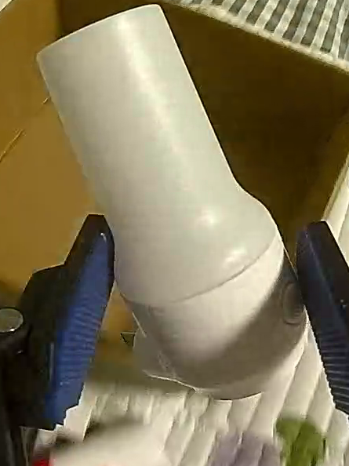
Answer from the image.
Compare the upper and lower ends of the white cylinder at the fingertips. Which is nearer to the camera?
upper

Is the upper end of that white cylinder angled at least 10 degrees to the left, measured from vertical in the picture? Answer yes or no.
yes

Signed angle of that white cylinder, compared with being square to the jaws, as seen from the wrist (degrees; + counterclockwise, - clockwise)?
23

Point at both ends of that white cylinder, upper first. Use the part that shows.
(99, 20) and (258, 387)

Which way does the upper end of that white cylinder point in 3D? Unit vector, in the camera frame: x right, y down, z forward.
(-0.39, -0.89, -0.23)

